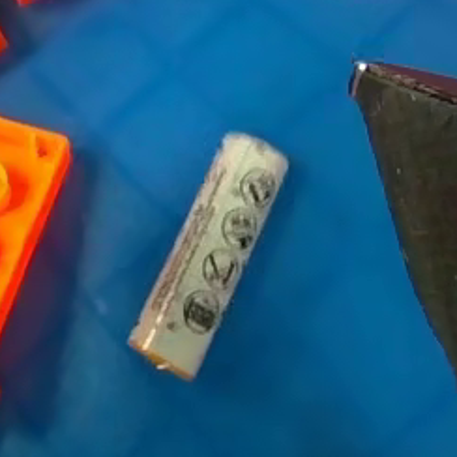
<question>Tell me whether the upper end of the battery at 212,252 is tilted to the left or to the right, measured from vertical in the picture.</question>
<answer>Right</answer>
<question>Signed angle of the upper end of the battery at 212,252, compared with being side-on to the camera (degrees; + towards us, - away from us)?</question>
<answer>-13</answer>
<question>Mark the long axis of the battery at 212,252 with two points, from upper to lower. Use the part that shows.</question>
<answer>262,141 and 160,367</answer>
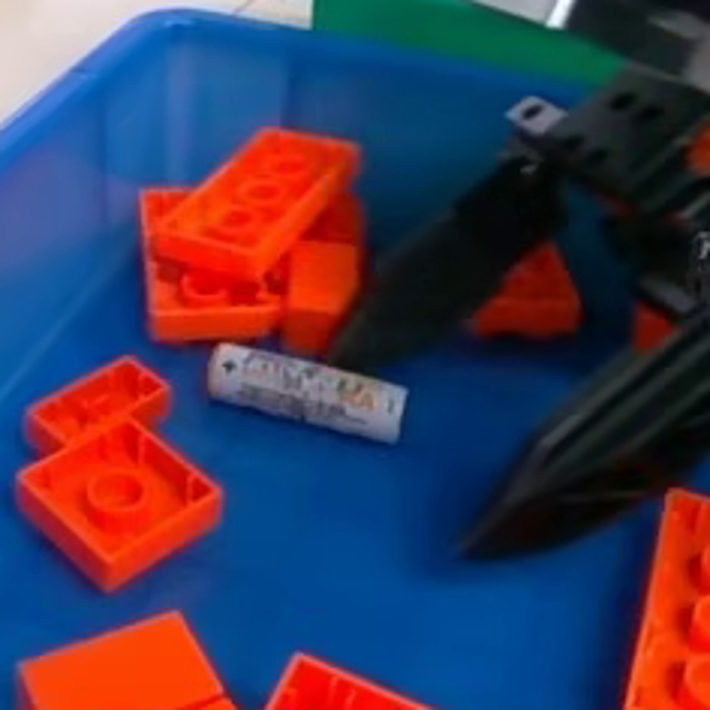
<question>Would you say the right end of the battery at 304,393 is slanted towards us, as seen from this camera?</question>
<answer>Yes</answer>
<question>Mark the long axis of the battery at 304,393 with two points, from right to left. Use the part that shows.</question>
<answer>403,418 and 206,367</answer>
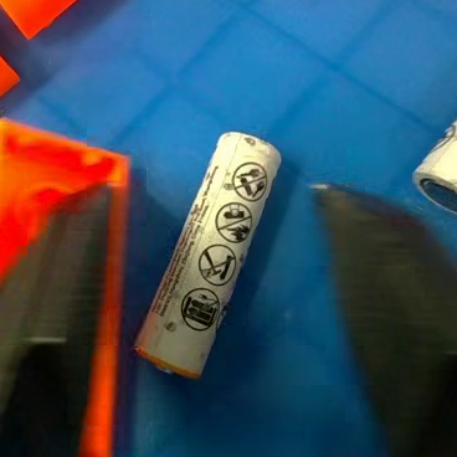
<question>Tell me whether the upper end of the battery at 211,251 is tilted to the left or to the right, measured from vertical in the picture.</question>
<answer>Right</answer>
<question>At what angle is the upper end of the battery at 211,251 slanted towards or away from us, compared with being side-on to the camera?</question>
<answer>4° away</answer>
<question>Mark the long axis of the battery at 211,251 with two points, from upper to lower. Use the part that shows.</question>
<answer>255,137 and 164,370</answer>
